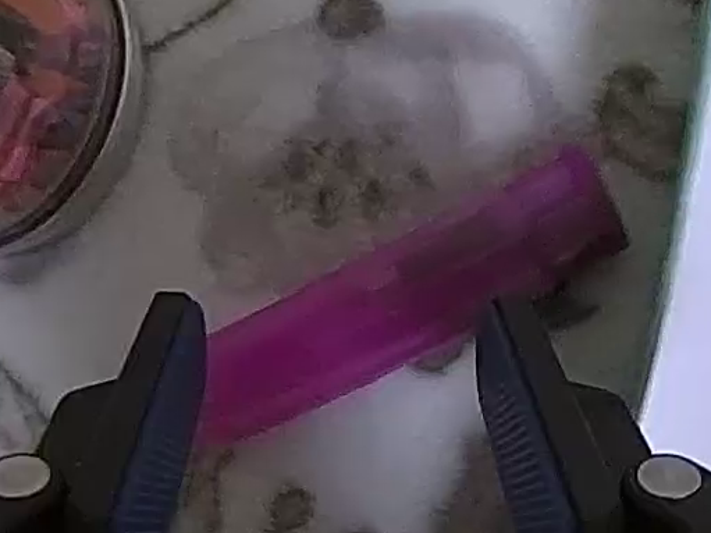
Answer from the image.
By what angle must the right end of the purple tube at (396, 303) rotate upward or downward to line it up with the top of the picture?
Turn it down by 29°.
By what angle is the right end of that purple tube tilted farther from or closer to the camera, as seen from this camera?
Closer by 6°.
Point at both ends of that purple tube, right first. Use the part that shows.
(606, 180) and (179, 416)
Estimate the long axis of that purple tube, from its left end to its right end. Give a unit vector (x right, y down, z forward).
(0.87, -0.48, -0.11)
